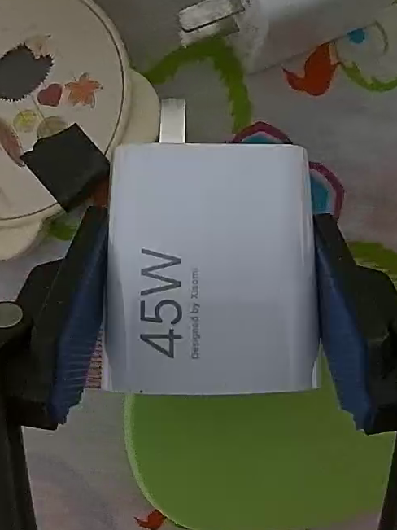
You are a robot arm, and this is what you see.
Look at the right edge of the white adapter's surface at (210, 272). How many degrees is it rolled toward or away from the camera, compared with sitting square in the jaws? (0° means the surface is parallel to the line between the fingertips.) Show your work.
Normal (right, down, forward): x=-0.03, y=-0.12, z=-0.99
Line between the fingertips: x=1.00, y=0.00, z=0.00
Result: 2° toward
